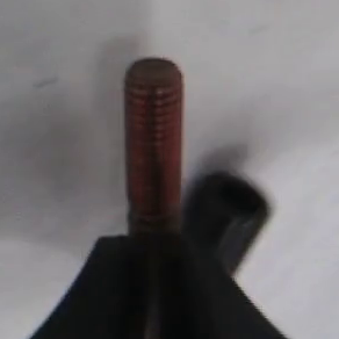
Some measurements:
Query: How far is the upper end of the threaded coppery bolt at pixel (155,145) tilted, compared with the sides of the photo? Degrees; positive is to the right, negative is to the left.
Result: -1
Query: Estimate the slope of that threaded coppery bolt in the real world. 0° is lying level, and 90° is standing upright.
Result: 10°.
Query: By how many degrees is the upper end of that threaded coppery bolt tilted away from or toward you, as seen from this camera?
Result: 35° toward.
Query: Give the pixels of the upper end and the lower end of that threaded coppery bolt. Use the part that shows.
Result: (154,58) and (157,233)
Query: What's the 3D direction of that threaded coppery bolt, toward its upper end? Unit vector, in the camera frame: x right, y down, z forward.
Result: [0.00, -0.81, -0.59]
